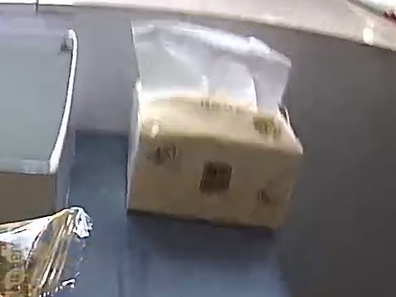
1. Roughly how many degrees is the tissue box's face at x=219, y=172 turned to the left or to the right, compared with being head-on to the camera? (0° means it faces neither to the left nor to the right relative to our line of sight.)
9° to the right
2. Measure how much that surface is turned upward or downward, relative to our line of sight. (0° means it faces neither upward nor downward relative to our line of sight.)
32° downward
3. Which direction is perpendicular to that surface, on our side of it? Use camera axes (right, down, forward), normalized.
[0.11, 0.49, -0.87]
